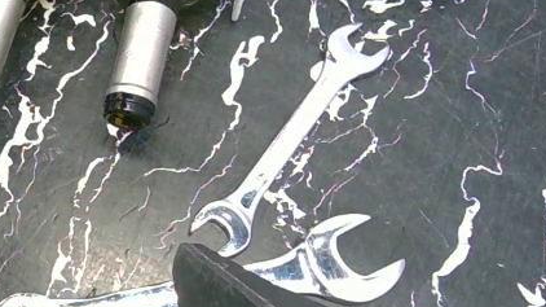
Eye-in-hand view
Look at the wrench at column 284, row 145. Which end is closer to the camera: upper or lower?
lower
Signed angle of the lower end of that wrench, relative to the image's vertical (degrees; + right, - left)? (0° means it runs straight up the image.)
-36
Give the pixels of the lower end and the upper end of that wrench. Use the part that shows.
column 209, row 247 and column 369, row 29
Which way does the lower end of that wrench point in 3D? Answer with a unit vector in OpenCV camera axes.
x=-0.51, y=0.75, z=-0.42
